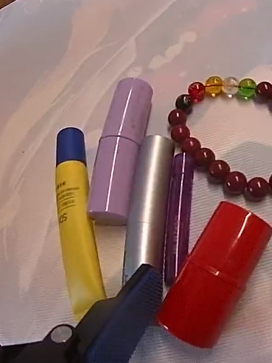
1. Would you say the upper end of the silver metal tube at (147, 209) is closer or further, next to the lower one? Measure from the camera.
further
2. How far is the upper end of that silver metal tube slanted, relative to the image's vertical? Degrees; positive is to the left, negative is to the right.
-8
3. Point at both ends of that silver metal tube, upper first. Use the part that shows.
(161, 135) and (139, 284)
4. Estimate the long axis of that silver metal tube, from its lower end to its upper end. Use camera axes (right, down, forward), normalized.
(0.18, -0.92, 0.35)
